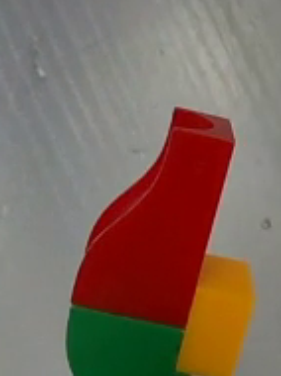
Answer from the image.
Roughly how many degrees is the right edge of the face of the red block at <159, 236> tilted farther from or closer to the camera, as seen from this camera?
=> farther by 4°
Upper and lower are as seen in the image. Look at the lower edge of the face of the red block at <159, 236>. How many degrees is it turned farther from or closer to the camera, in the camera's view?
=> 0°
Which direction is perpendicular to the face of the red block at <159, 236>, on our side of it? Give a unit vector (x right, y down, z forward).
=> x=0.04, y=-0.06, z=-1.00
